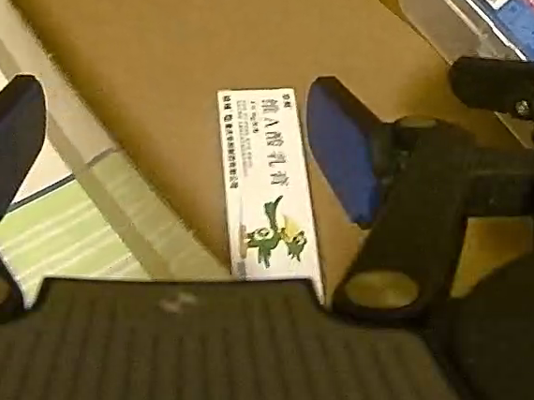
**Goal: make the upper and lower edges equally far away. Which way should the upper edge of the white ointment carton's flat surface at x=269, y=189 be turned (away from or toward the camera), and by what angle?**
turn it 23 degrees toward the camera

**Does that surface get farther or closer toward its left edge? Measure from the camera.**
closer

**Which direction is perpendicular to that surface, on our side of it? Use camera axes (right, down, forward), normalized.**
[0.16, -0.38, -0.91]

